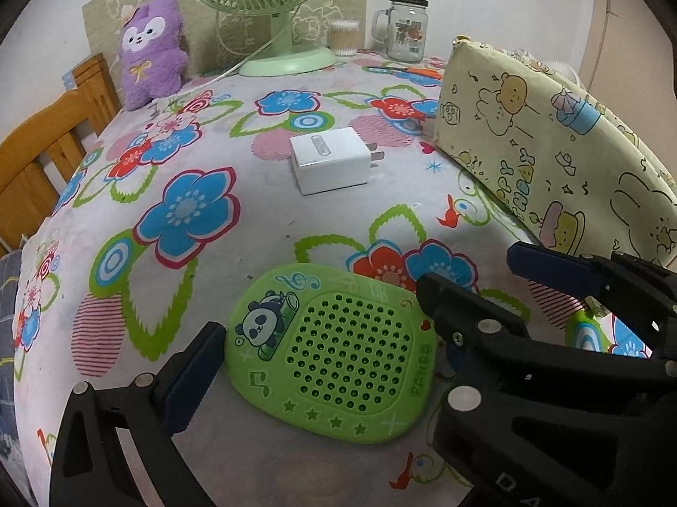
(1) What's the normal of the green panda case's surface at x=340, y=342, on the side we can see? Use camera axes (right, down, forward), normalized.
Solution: [-0.01, -0.55, -0.83]
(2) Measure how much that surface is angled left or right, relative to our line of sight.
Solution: 0°.
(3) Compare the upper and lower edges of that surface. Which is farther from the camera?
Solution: The upper edge.
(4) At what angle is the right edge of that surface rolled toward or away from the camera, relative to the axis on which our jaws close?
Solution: Toward the camera by 2°.
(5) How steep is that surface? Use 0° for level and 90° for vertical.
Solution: 2°.
